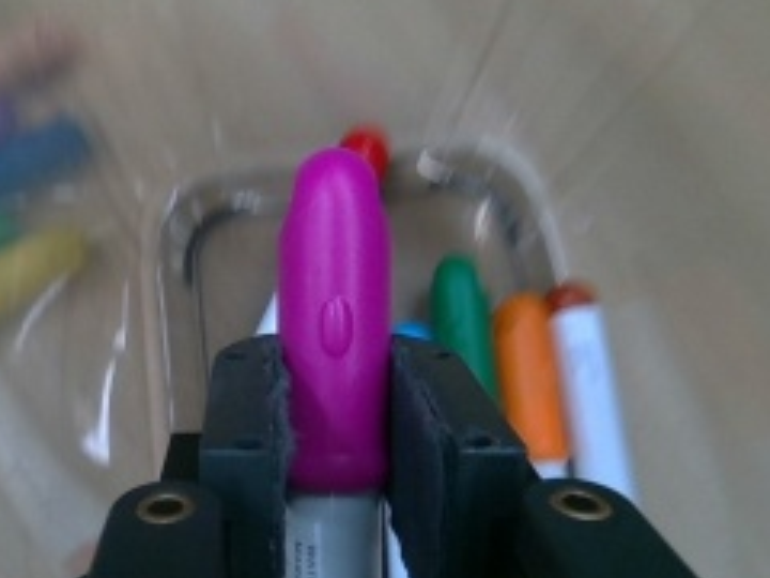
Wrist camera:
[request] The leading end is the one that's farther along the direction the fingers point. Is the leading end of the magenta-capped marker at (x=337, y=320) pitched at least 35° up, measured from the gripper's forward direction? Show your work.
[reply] Ends: upper (x=336, y=149); lower (x=337, y=490)
Axis, lower to upper (right, down, forward): x=-0.02, y=-0.96, z=0.29
Fingers: x=-0.15, y=-0.23, z=0.96
Result: Yes
